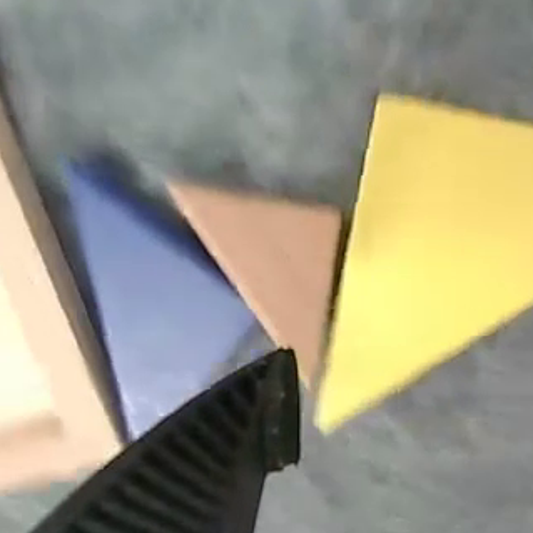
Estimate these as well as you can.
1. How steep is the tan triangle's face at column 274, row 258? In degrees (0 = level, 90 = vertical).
5 degrees
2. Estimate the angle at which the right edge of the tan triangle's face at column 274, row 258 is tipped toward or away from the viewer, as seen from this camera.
4 degrees toward
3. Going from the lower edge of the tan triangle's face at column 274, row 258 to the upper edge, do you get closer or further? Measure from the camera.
closer
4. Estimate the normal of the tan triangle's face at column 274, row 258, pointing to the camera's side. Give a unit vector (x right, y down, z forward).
(-0.07, 0.31, -0.95)
